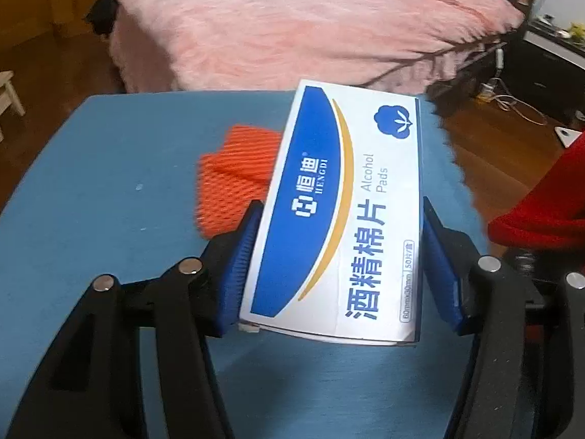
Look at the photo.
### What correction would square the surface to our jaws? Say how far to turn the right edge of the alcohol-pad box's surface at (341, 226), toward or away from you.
turn it 5° toward me

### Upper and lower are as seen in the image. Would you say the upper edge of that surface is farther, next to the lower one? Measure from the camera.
yes

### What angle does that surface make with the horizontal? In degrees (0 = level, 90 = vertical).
16°

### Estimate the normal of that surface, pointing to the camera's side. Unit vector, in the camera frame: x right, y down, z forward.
[-0.03, -0.36, -0.93]

